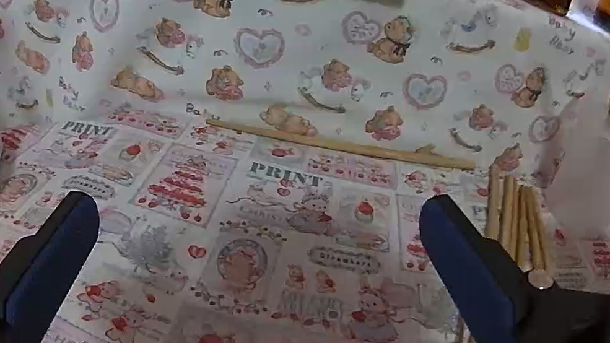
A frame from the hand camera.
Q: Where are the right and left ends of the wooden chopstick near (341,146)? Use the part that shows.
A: (475,166) and (206,121)
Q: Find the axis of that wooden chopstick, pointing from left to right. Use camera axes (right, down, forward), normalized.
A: [0.98, 0.18, 0.04]
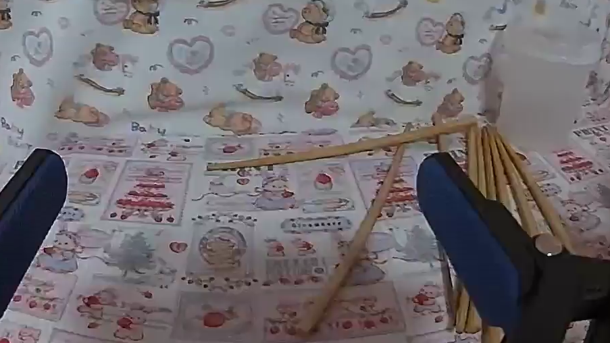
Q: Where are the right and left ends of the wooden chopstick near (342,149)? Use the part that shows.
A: (475,122) and (206,167)
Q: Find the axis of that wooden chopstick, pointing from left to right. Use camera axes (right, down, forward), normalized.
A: [0.97, -0.14, 0.20]
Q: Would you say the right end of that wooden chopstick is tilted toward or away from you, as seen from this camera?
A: away
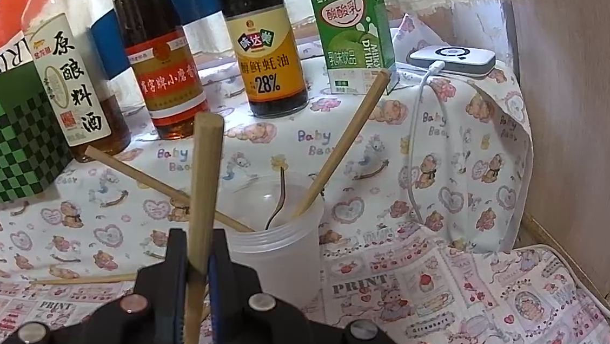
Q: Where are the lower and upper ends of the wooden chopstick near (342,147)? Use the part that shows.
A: (292,221) and (387,70)
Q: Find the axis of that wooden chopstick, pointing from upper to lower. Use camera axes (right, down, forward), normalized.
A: [-0.44, 0.70, 0.56]
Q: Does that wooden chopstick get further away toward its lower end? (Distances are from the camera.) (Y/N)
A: Y
